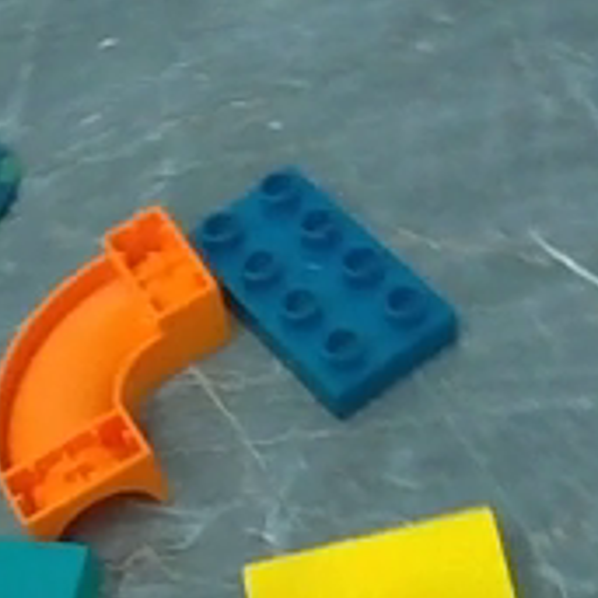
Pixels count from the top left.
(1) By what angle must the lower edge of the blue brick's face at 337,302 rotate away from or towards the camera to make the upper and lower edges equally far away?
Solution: Turn it 39 deg away from the camera
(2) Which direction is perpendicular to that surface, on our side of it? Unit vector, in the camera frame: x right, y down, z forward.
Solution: x=-0.18, y=-0.63, z=-0.76
